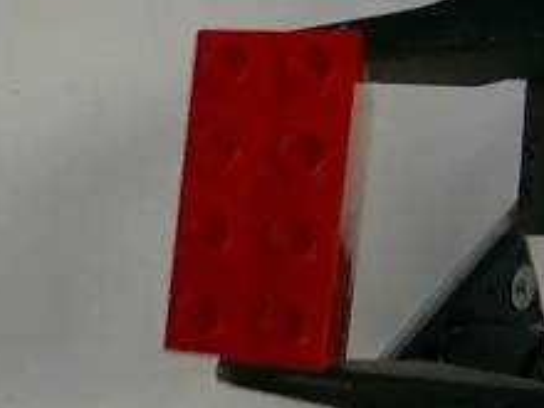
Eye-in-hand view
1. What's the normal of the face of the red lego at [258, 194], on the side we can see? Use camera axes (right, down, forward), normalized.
x=-0.08, y=-0.07, z=-0.99
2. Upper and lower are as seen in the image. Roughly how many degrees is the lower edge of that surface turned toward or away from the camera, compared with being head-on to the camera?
4° toward
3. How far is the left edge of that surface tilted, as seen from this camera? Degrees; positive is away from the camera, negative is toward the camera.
6
